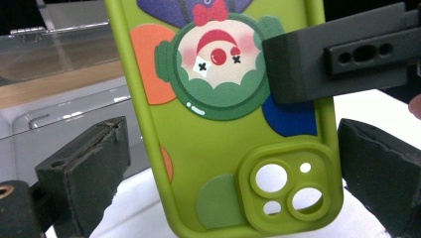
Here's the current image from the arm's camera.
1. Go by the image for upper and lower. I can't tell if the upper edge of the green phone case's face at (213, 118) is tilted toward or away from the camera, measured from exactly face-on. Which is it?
toward
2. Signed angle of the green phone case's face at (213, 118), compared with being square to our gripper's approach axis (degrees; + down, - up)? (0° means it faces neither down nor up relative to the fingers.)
-9
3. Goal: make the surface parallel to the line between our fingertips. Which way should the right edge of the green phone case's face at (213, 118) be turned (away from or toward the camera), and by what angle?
turn it 1° away from the camera
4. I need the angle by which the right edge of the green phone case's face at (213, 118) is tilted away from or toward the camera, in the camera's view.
0°
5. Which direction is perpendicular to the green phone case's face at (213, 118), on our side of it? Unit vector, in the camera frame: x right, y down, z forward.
[-0.02, 0.15, -0.99]
